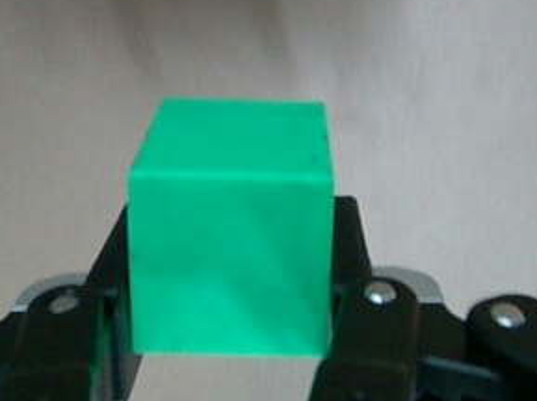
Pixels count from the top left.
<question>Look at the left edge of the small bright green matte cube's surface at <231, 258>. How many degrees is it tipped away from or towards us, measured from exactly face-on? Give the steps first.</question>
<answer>Normal (right, down, forward): [-0.06, 0.28, -0.96]
Result: Away from us by 6°.</answer>
